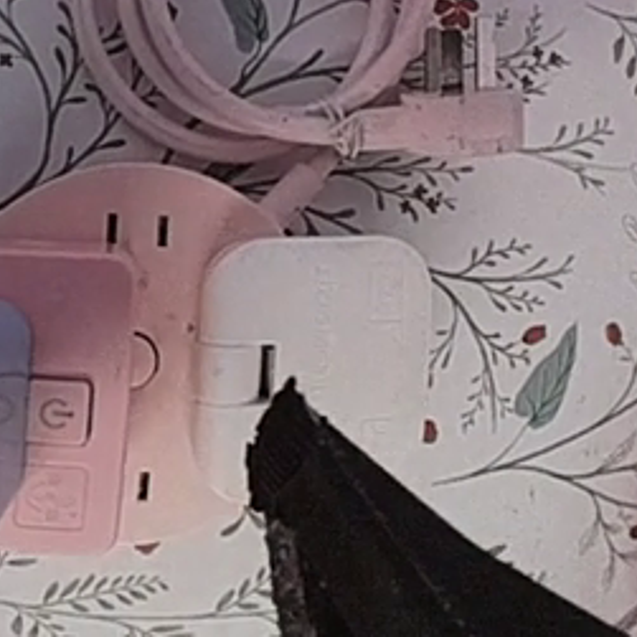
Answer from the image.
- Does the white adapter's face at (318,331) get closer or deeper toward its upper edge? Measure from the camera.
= closer
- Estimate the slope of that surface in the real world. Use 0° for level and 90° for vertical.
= 3 deg
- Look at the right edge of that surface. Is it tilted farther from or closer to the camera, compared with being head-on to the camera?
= farther from the camera
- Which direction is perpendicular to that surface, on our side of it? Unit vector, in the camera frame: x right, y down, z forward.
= [0.22, 0.14, -0.96]
